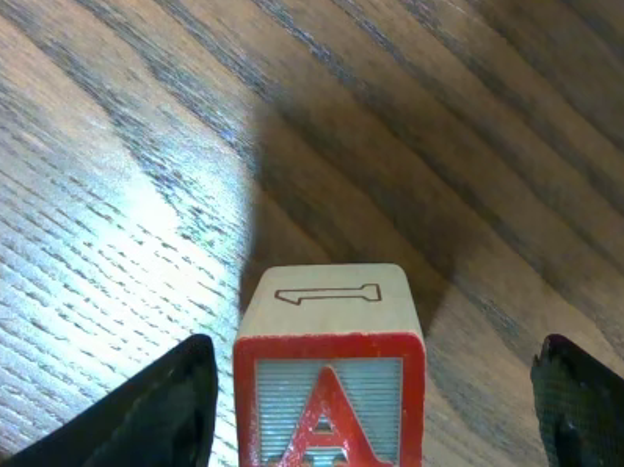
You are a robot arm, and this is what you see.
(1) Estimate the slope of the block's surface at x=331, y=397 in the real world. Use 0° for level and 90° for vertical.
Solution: 0°
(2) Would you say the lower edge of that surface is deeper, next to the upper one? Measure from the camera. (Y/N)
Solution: Y
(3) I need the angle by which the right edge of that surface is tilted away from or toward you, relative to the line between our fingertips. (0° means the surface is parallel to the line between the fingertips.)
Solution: away by 3°
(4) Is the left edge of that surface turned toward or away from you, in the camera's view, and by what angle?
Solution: away by 1°
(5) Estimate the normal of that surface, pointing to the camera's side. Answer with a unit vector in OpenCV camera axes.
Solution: x=-0.06, y=0.30, z=-0.95
